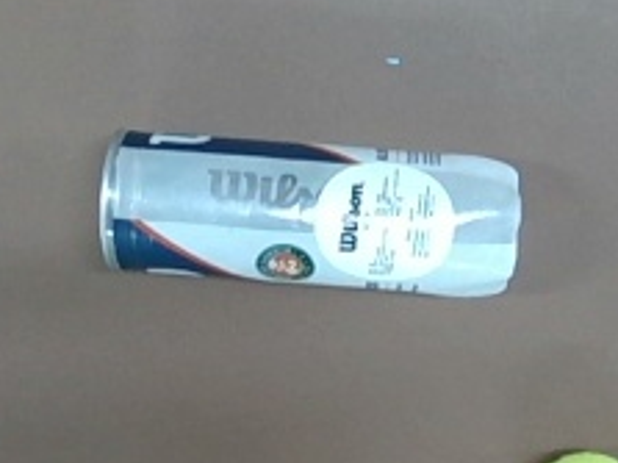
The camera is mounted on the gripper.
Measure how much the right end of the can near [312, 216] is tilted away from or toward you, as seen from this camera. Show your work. Ends: right [519, 235]; left [100, 197]
Axis, left to right (right, down, forward): [0.99, 0.09, -0.05]
Result: toward by 3 deg
